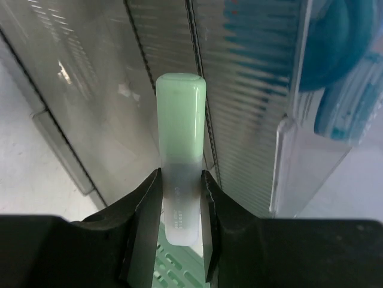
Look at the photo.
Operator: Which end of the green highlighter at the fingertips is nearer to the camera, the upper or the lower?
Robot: upper
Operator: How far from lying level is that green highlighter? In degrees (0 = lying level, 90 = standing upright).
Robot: 4 degrees
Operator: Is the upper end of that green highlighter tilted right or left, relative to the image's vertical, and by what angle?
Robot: left by 2 degrees
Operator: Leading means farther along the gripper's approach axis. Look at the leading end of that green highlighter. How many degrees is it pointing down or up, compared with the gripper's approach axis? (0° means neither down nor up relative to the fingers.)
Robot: up by 68 degrees
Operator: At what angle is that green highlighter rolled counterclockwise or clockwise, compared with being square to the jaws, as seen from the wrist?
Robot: counterclockwise by 1 degree
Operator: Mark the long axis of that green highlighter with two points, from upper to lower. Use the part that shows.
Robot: x=179, y=72 and x=183, y=246
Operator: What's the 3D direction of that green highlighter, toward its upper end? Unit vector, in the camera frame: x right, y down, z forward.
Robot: (0.00, -0.88, -0.47)
